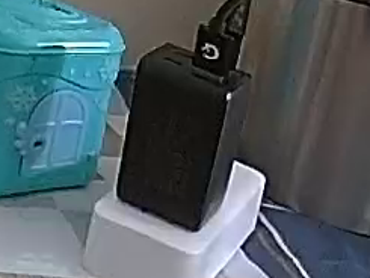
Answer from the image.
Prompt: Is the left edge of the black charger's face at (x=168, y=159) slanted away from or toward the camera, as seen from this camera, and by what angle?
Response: away from the camera by 18 degrees

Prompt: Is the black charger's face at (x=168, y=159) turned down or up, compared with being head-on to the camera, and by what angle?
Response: down by 19 degrees

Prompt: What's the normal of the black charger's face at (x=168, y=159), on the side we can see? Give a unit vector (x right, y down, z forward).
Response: [-0.27, 0.29, -0.92]

